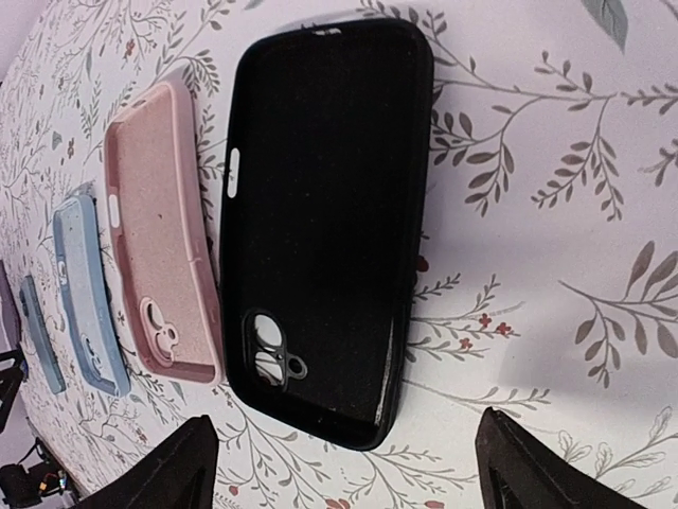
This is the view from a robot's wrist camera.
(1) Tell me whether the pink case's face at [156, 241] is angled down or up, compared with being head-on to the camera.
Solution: Down.
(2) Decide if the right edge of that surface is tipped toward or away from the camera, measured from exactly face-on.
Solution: Toward.
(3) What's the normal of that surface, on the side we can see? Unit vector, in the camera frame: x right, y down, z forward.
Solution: [-0.44, 0.14, -0.89]
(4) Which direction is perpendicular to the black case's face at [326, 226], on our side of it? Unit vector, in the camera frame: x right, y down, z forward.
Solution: [-0.48, 0.16, -0.86]
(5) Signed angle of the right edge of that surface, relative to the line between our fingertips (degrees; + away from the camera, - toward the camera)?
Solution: -28
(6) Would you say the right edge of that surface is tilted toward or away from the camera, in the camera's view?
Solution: Toward.
